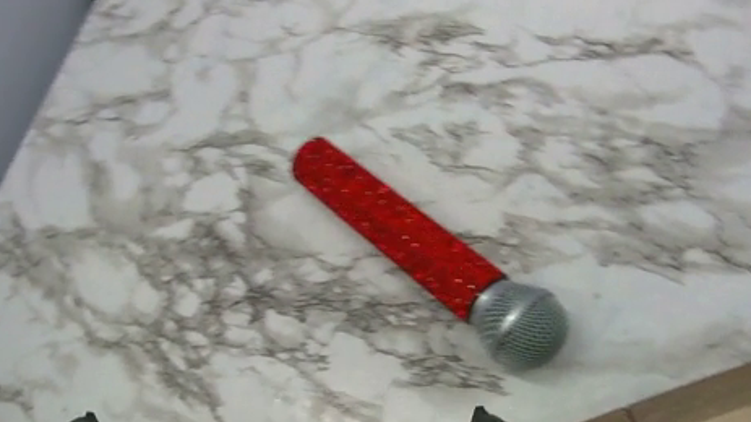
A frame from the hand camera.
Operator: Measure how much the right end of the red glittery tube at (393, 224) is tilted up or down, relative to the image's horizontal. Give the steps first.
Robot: Ends: right (485, 299); left (300, 148)
Result: Down by 39 deg
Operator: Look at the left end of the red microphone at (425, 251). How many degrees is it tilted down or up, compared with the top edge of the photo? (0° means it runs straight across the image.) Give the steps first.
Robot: Ends: left (300, 148); right (553, 355)
Result: Up by 39 deg
